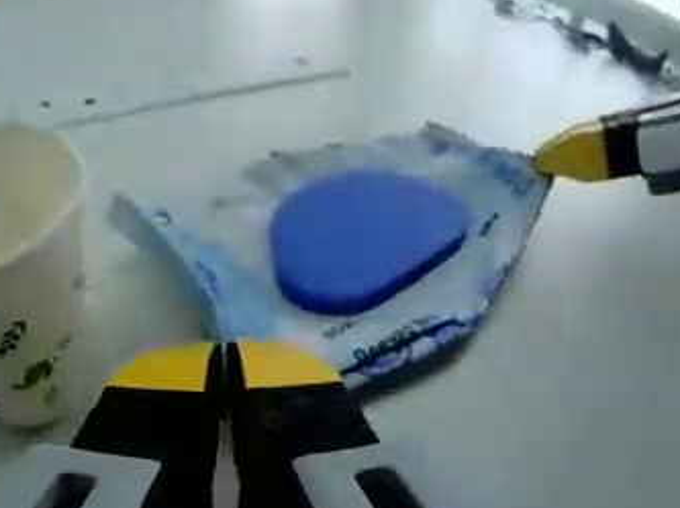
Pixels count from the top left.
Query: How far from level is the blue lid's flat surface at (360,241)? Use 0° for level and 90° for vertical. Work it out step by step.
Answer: Normal (right, down, forward): (0.20, -0.70, -0.68)
Up: (0.20, -0.71, -0.68)
Result: 0 deg
